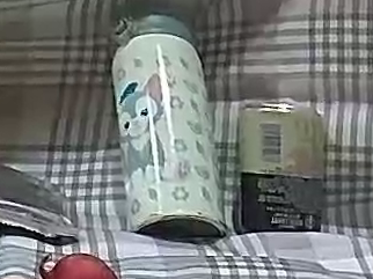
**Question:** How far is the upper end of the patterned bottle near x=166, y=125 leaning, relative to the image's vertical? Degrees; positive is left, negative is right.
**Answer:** 4

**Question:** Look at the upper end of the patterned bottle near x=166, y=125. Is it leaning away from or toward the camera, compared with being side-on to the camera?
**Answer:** away

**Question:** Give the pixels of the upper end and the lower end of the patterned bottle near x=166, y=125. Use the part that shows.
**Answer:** x=157, y=13 and x=172, y=237

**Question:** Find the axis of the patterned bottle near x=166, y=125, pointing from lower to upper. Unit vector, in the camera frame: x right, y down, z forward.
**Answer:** x=-0.03, y=-0.84, z=0.54

